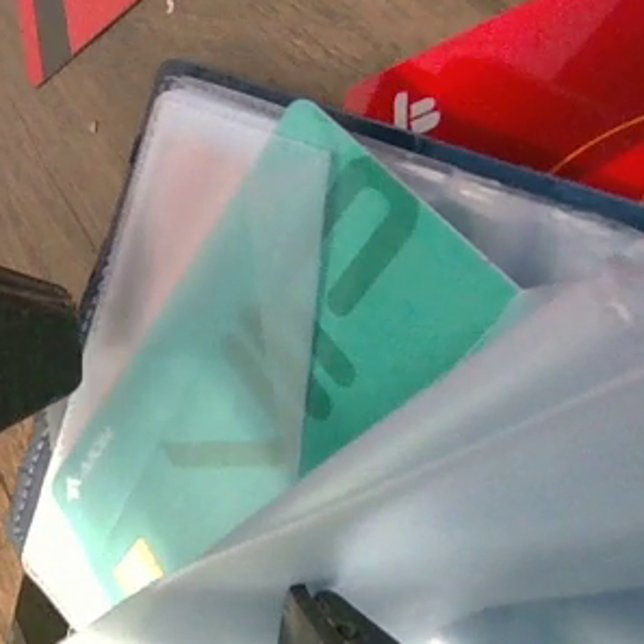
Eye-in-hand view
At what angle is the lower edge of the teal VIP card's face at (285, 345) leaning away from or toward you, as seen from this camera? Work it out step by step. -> Normal (right, down, forward): [-0.64, -0.09, -0.77]
Result: Toward by 5 deg.
